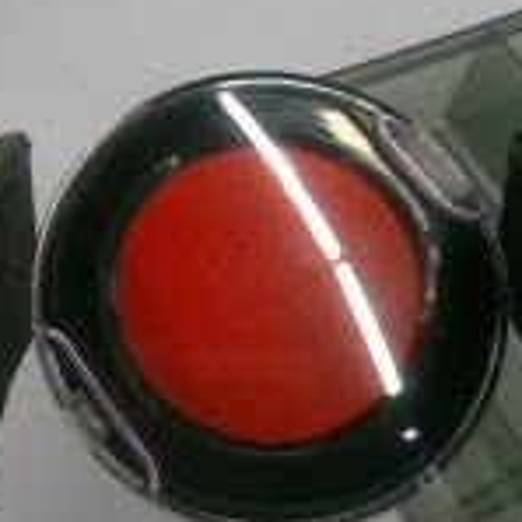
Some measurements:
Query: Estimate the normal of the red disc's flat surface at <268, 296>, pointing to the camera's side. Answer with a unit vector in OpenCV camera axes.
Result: [0.01, -0.27, -0.96]
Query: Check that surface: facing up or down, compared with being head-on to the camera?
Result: Up
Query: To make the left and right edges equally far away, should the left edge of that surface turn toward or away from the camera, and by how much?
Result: Turn it away from the camera by 1 degree
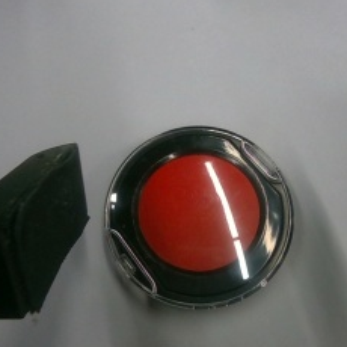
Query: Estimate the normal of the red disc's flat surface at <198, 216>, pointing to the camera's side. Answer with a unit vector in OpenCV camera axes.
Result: [-0.01, -0.38, -0.92]
